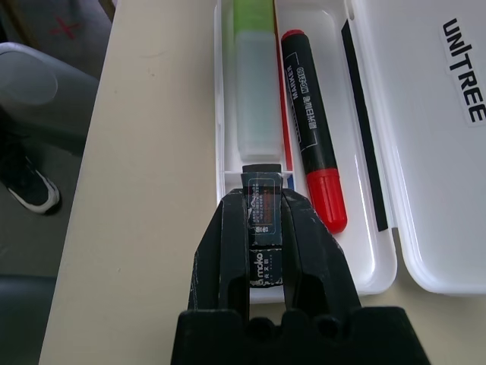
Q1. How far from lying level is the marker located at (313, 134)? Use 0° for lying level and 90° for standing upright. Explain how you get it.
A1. Ends: lower (334, 233); upper (290, 30)
Axis, upper to lower (right, down, forward): [0.13, 0.96, -0.26]
Up: [0.06, -0.31, -0.95]
Result: 2°

